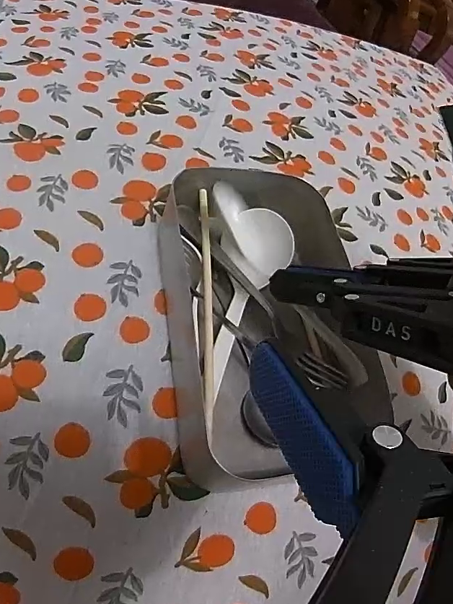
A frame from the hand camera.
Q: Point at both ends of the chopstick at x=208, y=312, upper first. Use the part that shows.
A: x=202, y=188 and x=207, y=436
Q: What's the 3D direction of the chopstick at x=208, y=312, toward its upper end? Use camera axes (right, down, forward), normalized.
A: x=-0.05, y=-0.93, z=0.36
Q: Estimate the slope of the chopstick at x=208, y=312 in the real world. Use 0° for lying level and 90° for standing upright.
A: 8°
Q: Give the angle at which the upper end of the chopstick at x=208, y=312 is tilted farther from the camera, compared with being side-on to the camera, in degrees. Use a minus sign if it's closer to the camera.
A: 22
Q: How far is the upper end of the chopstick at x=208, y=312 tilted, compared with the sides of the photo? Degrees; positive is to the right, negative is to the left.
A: -1
